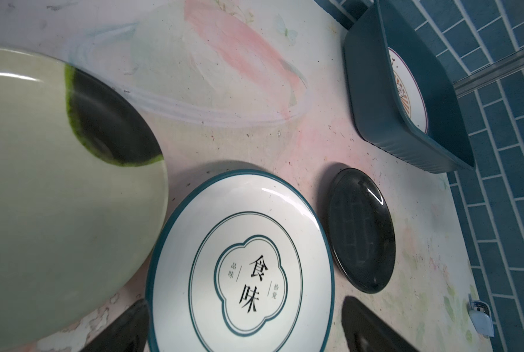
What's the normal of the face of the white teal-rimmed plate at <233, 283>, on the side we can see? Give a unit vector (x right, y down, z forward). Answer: x=0.58, y=-0.28, z=-0.77
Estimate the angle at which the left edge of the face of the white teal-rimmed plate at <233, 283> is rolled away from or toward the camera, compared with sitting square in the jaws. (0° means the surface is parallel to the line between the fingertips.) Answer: 30 degrees toward the camera
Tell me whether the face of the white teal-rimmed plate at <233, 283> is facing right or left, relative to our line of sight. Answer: right
